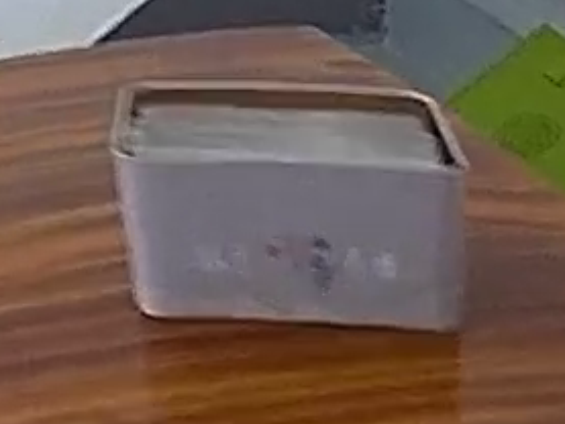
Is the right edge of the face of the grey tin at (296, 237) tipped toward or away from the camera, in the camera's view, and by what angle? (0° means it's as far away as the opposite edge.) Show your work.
Normal (right, down, forward): x=0.02, y=0.38, z=-0.92
Result: away from the camera by 1 degree

